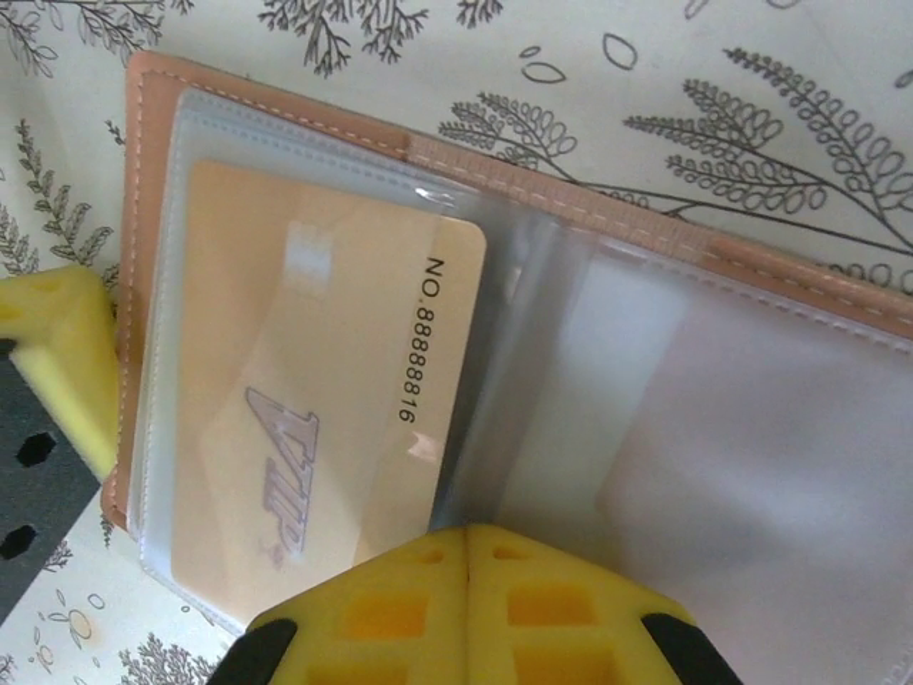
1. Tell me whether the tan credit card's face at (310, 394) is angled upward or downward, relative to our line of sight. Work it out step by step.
Normal (right, down, forward): x=-0.41, y=0.21, z=-0.89
Result: down
